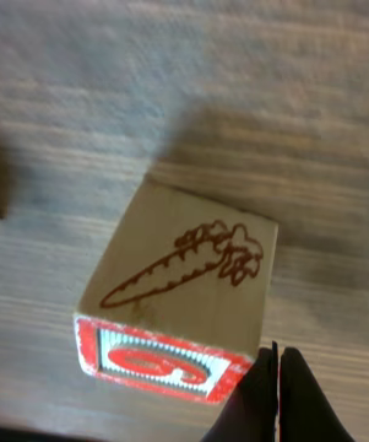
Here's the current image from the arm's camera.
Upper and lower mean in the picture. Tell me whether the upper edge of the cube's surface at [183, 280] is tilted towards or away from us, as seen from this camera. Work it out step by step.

Normal (right, down, forward): (0.06, -0.52, -0.85)
Result: Away from us

